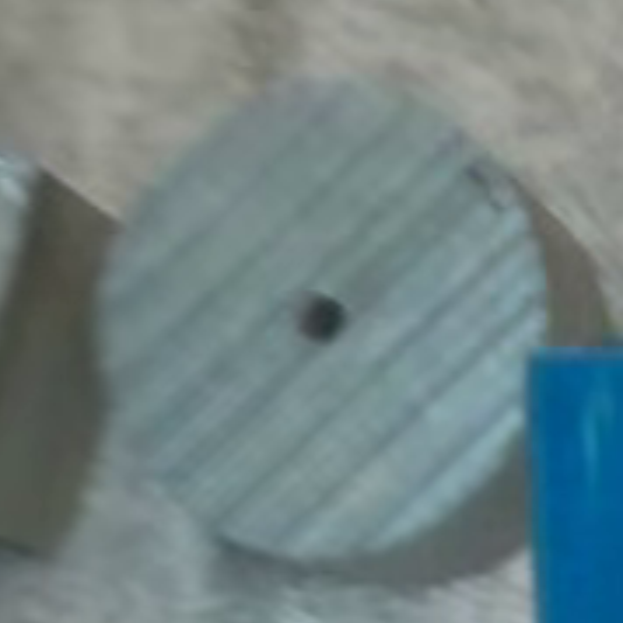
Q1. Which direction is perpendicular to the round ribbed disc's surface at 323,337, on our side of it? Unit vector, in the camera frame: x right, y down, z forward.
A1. x=-0.37, y=-0.18, z=-0.91

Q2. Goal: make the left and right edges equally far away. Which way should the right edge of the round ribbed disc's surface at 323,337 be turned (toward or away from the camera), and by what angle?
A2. Turn it 22 deg away from the camera

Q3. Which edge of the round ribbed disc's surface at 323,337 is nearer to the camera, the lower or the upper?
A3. The lower edge

